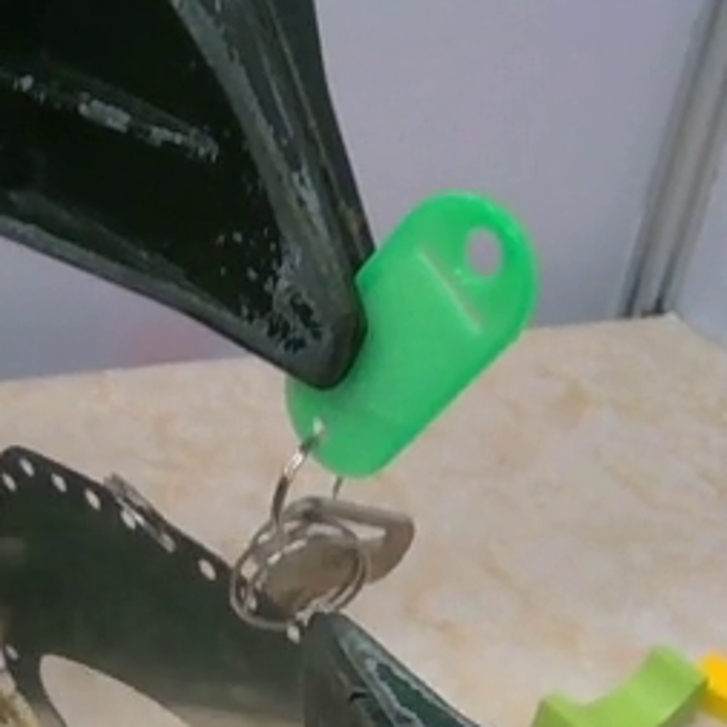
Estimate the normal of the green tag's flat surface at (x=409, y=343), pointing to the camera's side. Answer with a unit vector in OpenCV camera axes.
(-0.64, 0.13, -0.76)
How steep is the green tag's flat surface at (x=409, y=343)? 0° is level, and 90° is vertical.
84 deg.
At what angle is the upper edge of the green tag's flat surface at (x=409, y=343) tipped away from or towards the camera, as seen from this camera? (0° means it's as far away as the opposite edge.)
9 deg towards.
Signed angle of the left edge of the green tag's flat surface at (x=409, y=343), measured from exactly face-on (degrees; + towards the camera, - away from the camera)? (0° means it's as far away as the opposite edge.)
-38
